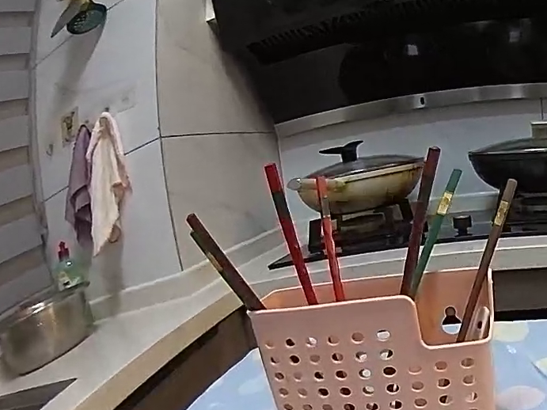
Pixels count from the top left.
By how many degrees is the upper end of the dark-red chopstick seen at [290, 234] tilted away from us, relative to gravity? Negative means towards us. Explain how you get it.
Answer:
Ends: upper [269, 163]; lower [313, 305]
Axis, lower to upper (right, down, forward): x=-0.33, y=-0.94, z=-0.07
Up: x=-0.20, y=-0.98, z=-0.04
Result: -2
